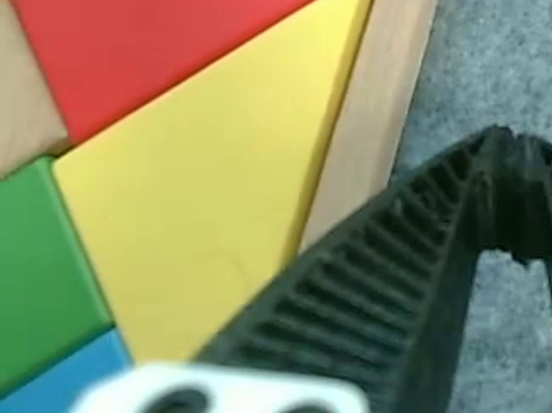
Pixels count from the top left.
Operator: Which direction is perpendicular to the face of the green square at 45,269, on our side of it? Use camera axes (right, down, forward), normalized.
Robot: x=-0.37, y=-0.07, z=-0.93
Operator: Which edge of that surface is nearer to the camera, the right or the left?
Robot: right
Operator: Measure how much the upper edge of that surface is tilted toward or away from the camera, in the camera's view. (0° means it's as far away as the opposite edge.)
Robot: 2 degrees away
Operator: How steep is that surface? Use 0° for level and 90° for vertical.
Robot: 4 degrees
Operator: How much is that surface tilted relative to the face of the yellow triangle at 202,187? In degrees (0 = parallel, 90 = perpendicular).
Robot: 3 degrees
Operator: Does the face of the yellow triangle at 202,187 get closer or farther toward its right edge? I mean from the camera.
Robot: closer
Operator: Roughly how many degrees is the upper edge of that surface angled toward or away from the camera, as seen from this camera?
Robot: 5 degrees away
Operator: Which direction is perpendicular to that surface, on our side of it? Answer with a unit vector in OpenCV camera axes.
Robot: x=-0.40, y=-0.04, z=-0.91
